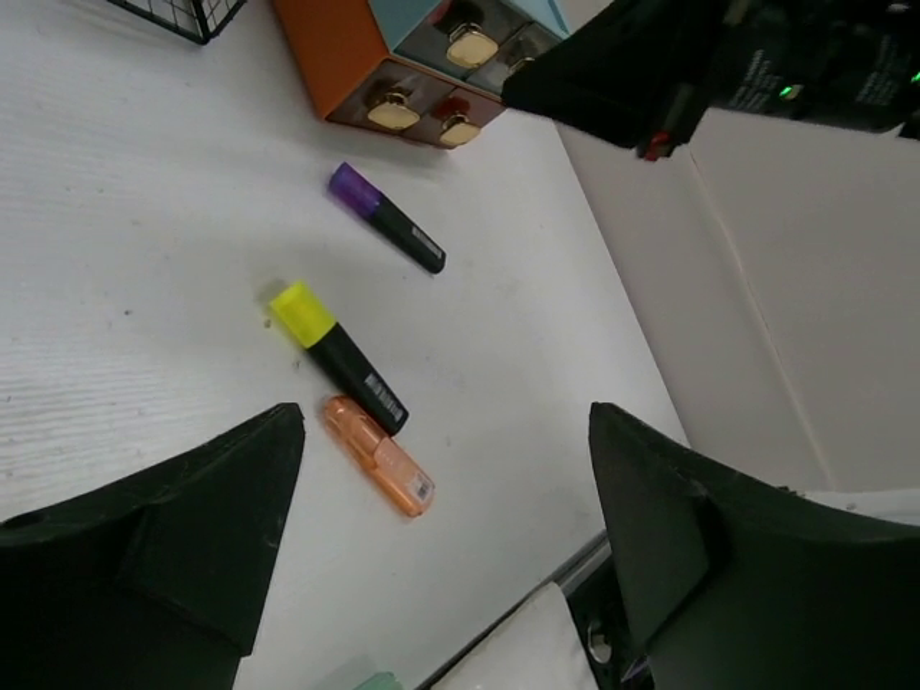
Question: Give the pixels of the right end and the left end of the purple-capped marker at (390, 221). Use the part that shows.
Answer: (444, 267) and (333, 174)

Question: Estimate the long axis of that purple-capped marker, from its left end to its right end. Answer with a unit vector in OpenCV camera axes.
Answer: (0.67, 0.50, 0.55)

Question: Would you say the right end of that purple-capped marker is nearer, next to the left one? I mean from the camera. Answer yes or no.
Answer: no

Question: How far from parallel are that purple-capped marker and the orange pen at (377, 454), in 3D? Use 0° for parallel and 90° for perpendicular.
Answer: 26 degrees

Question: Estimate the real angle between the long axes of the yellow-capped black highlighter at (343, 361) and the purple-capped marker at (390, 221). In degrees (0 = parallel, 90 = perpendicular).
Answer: 21 degrees

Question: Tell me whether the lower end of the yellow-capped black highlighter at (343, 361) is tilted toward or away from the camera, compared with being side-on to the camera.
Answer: away

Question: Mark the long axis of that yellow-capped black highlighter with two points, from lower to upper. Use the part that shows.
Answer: (402, 428) and (282, 291)

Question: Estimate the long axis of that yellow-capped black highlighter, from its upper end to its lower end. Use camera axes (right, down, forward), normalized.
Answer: (0.58, 0.75, 0.31)

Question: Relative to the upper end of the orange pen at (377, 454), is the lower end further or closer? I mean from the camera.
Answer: further

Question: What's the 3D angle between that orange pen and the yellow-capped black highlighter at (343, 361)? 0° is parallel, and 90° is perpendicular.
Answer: 6 degrees

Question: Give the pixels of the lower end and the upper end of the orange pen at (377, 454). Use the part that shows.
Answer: (426, 509) and (329, 400)

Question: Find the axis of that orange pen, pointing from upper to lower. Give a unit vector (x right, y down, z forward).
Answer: (0.61, 0.76, 0.20)

